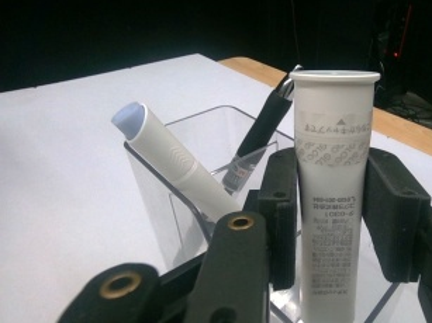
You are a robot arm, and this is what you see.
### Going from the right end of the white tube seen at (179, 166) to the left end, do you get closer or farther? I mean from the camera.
closer

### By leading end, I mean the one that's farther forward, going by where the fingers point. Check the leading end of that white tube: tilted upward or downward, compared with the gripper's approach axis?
downward

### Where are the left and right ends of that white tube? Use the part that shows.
(121, 109) and (231, 218)

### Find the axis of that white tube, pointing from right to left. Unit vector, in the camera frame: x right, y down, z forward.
x=-0.56, y=-0.66, z=-0.49

